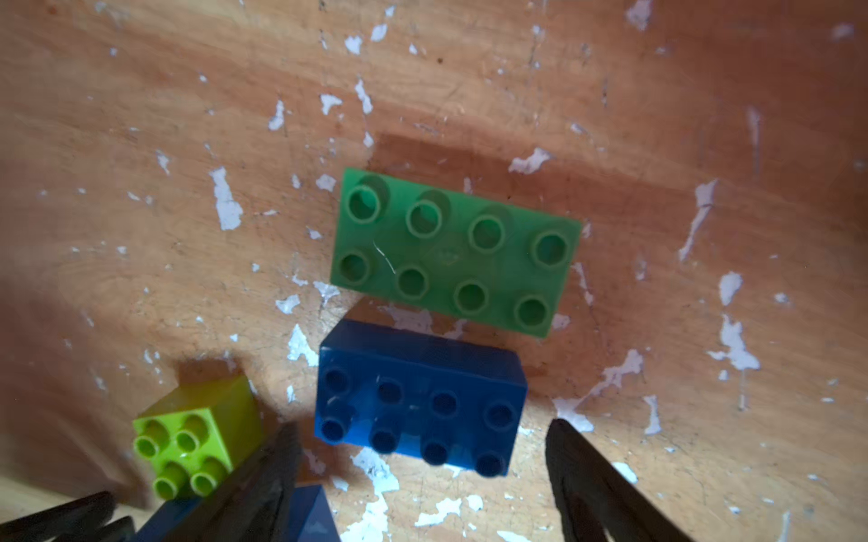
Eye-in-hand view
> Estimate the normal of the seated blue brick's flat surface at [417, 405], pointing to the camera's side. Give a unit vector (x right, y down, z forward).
x=-0.07, y=0.23, z=-0.97
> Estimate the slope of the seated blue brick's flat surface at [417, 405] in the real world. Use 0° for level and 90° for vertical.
1 deg
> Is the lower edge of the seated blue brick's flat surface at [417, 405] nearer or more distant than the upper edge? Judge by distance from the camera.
more distant
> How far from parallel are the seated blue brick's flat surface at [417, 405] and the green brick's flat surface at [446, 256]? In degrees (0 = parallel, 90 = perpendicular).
1 deg
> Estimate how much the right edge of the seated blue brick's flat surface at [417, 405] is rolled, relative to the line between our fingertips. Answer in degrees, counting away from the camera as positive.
-5
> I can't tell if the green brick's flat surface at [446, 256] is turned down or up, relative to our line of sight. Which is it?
down
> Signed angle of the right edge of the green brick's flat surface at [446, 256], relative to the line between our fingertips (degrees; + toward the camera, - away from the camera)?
5
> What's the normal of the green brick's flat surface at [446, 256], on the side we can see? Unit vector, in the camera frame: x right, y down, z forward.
x=-0.07, y=0.21, z=-0.98
